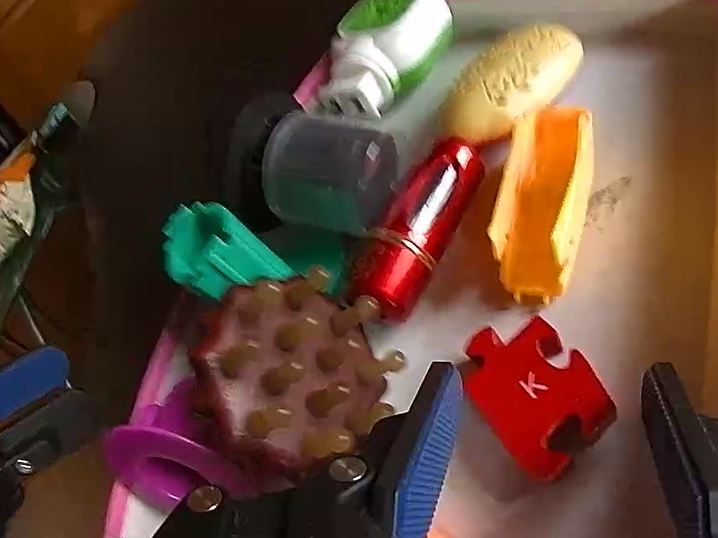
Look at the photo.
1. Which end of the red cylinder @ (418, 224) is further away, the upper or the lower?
upper
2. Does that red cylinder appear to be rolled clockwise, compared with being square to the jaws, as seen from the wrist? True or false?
true
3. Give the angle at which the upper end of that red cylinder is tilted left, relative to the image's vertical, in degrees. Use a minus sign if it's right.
-31
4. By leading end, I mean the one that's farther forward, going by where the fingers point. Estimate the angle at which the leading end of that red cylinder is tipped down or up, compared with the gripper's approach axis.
44 deg up
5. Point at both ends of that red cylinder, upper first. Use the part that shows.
(470, 140) and (369, 310)
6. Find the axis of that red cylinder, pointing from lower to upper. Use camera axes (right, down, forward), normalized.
[0.50, -0.82, 0.27]
